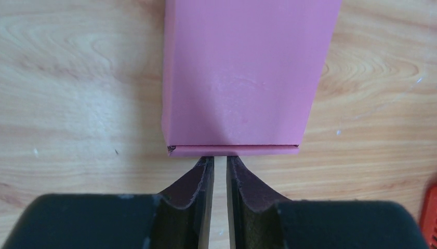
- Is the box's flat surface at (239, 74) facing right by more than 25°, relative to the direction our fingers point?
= No.
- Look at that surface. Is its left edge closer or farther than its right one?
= Closer.
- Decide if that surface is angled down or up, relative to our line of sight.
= Down.
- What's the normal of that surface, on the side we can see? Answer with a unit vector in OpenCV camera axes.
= [0.22, 0.37, -0.90]
